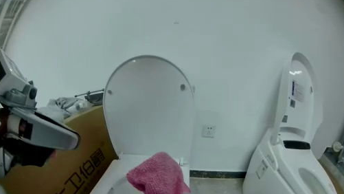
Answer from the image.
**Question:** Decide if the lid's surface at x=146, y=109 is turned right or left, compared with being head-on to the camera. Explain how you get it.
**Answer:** Normal (right, down, forward): [-0.12, 0.06, -0.99]
Result: Left.

